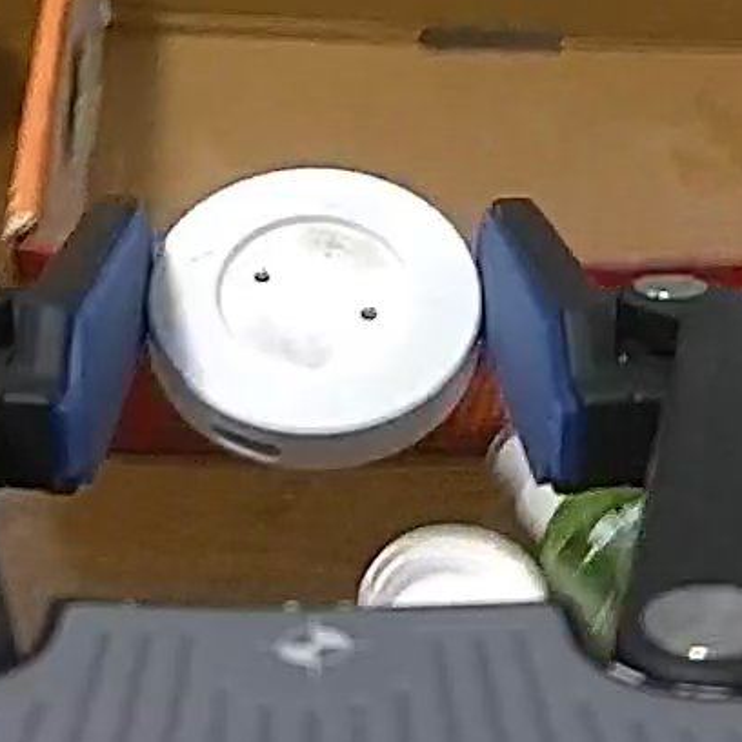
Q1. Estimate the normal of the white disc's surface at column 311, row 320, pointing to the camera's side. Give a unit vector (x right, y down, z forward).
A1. (0.16, -0.53, -0.83)

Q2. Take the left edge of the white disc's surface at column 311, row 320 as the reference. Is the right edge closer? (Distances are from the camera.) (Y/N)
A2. N

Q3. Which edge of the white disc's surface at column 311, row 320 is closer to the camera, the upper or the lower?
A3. lower

